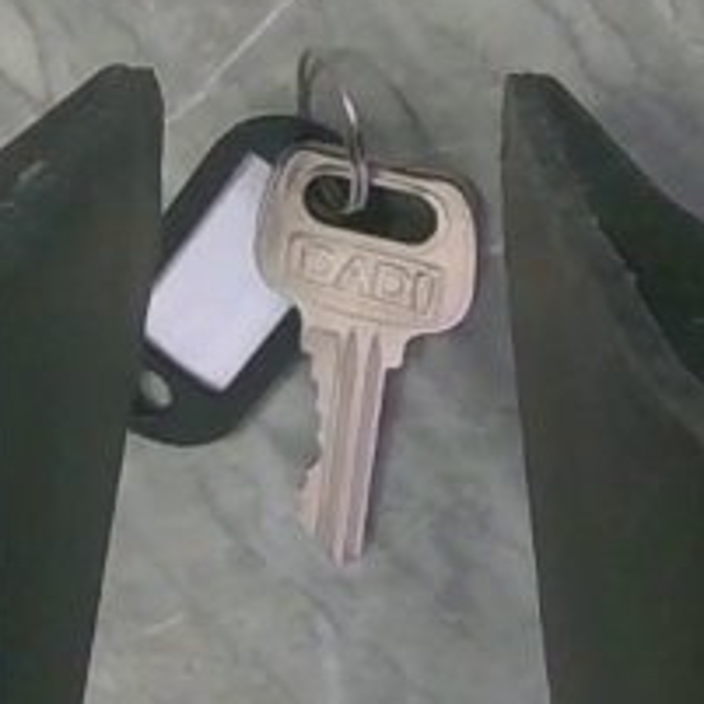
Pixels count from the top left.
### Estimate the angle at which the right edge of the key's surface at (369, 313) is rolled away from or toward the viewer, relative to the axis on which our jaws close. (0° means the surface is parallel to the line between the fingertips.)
19° toward

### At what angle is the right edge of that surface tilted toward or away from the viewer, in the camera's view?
22° toward

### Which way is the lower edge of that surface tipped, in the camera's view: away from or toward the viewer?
away

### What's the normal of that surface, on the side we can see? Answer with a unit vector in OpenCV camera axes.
(-0.34, 0.47, -0.82)

